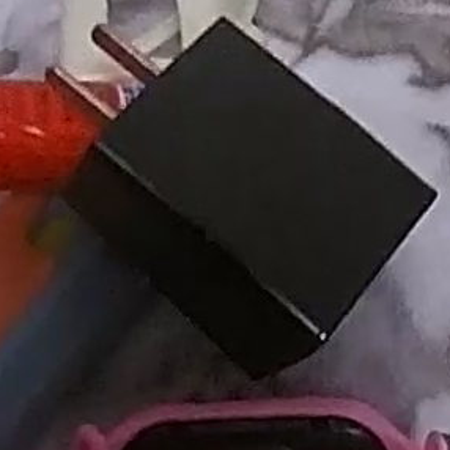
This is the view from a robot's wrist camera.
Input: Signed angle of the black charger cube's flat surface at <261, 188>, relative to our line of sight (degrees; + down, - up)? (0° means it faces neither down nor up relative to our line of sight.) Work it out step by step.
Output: Normal (right, down, forward): (0.29, -0.38, -0.88)
Result: -26
